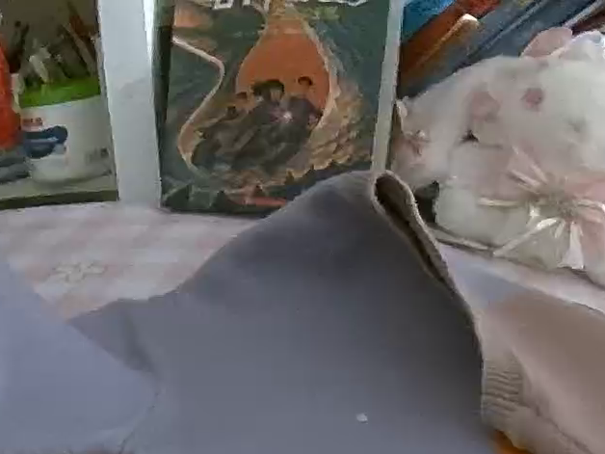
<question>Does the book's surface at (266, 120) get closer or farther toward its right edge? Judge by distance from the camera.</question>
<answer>Closer.</answer>
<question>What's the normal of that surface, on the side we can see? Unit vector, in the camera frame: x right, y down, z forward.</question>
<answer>[-0.42, 0.02, -0.91]</answer>
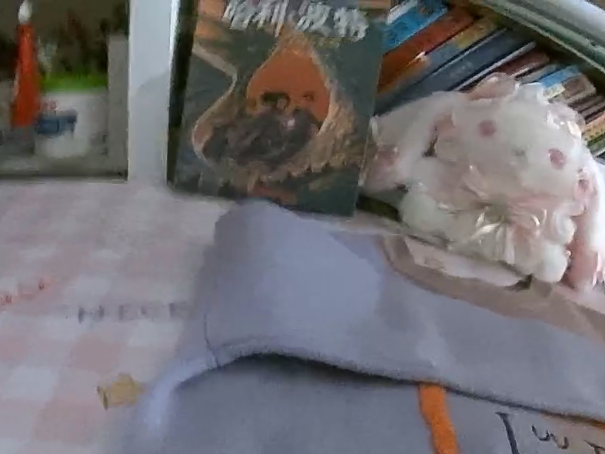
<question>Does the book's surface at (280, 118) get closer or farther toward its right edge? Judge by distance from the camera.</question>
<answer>Closer.</answer>
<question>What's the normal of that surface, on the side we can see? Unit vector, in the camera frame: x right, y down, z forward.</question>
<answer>[-0.21, 0.04, -0.98]</answer>
